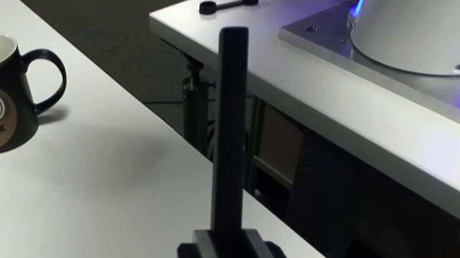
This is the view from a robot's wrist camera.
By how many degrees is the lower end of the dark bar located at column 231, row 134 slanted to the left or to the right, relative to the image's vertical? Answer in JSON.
{"direction": "left", "degrees": 2}

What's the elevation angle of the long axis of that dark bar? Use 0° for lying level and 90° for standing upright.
47°

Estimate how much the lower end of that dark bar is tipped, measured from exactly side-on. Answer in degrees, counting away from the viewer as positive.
-7

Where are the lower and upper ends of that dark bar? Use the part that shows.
column 227, row 233 and column 235, row 27

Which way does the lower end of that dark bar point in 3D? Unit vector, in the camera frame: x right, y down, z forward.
[-0.02, 0.99, -0.13]

